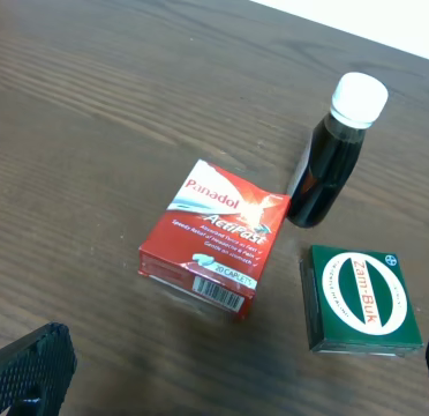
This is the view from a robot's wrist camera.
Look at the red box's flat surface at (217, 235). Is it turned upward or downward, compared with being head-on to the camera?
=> up
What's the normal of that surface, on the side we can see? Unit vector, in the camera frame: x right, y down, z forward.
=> [0.15, -0.62, -0.77]
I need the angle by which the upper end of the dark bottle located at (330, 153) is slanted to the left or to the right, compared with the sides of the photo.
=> 26° right
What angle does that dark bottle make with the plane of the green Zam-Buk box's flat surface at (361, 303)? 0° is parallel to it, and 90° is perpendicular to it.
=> 80°
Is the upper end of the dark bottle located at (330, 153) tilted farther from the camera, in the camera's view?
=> no
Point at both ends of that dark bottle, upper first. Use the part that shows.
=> (368, 75) and (296, 225)
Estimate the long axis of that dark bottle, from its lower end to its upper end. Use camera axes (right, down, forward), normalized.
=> [0.20, -0.73, -0.65]
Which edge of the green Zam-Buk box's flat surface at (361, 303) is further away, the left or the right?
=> right
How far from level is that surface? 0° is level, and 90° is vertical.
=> 1°
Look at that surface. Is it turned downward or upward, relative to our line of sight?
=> up
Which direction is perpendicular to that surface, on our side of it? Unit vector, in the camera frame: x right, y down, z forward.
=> [0.14, -0.62, -0.77]
